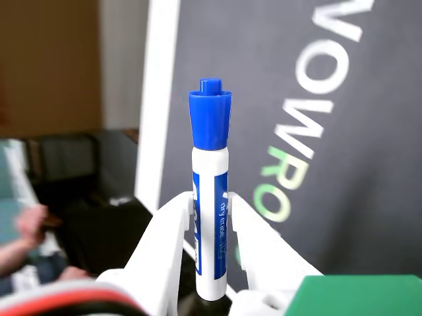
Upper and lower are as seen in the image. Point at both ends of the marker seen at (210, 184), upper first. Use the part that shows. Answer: (211, 78) and (209, 300)
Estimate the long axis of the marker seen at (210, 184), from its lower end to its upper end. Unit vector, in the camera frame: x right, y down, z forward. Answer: [0.01, -0.93, -0.37]
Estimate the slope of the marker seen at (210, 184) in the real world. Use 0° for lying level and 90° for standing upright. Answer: 6°
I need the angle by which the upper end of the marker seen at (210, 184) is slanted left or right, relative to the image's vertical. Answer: 1° right
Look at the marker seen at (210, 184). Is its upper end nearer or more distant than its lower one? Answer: nearer
